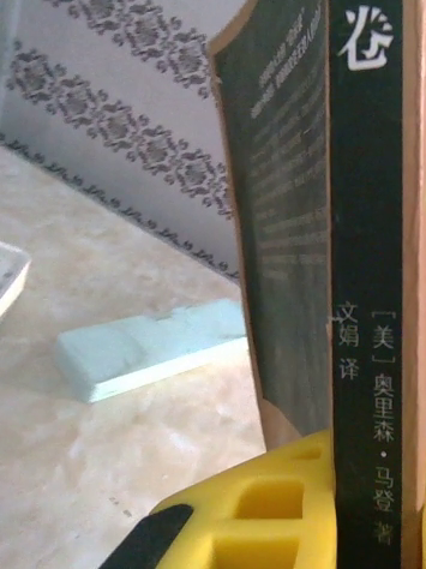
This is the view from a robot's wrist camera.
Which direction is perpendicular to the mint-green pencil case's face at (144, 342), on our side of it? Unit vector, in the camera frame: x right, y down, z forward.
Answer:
(0.34, -0.75, -0.57)
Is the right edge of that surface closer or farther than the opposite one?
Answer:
Farther.
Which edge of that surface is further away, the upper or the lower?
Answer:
Upper.
